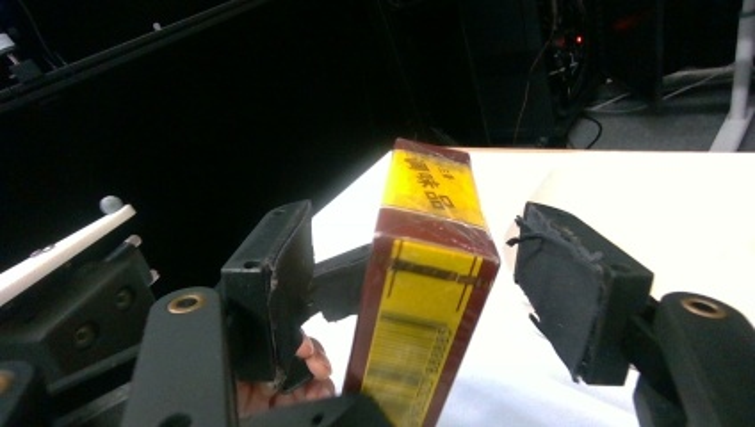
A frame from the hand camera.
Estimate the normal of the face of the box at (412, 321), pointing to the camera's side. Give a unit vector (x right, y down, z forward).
x=0.06, y=0.47, z=-0.88

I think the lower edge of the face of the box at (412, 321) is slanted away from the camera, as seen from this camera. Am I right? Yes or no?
Yes.

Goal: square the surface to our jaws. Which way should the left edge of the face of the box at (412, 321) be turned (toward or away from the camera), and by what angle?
Turn it away from the camera by 3 degrees.

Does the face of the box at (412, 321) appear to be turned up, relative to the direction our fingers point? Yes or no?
No.

